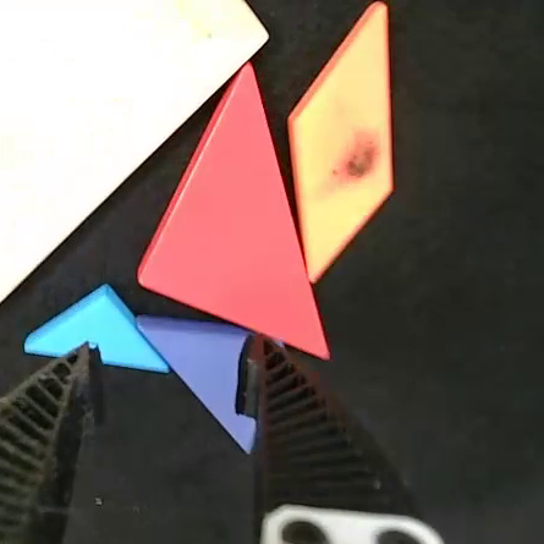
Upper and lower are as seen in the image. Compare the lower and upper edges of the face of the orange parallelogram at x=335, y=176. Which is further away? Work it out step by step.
Normal (right, down, forward): x=0.08, y=0.46, z=-0.89
Result: The lower edge.
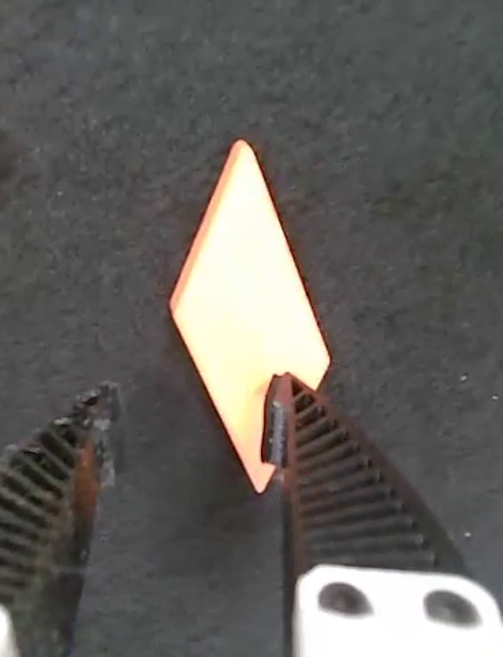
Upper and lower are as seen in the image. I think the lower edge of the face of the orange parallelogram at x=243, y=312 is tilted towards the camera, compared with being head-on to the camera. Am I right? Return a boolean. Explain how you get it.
Normal (right, down, forward): x=0.34, y=0.37, z=-0.87
Result: False
